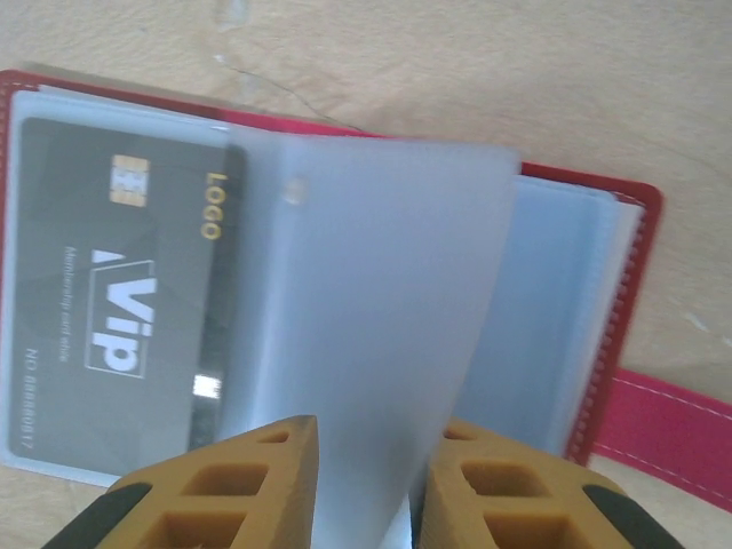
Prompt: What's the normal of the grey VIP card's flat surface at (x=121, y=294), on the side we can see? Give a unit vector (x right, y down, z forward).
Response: (-0.09, 0.18, -0.98)

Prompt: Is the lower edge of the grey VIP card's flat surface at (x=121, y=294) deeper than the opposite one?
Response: Yes

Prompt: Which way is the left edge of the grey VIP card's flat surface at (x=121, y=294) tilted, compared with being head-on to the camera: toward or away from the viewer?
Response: Away

